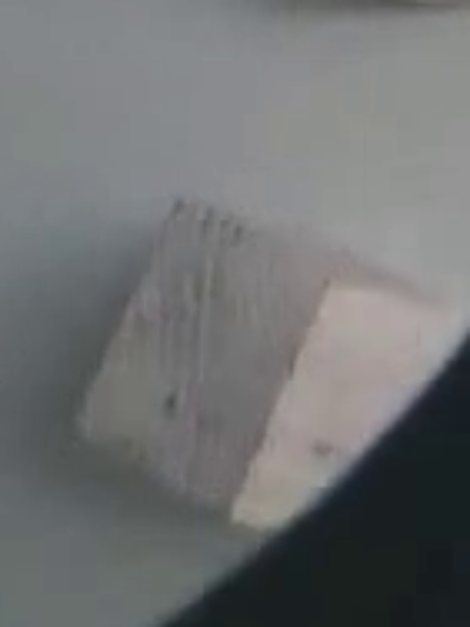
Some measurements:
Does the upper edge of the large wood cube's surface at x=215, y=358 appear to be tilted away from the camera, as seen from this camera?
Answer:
yep
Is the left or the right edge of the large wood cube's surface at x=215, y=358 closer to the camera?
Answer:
right
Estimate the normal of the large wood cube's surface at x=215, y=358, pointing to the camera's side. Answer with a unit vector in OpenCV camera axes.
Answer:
(-0.67, -0.17, -0.72)
